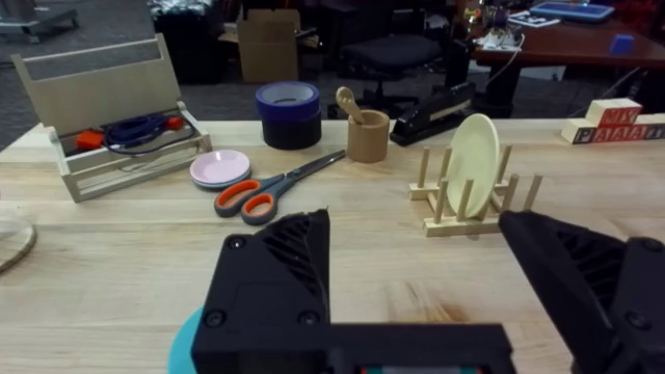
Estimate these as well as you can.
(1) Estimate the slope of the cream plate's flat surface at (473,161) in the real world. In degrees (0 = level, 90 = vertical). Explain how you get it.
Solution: Normal (right, down, forward): (-0.99, -0.10, -0.12)
Up: (0.00, -0.81, -0.59)
Result: 81 degrees
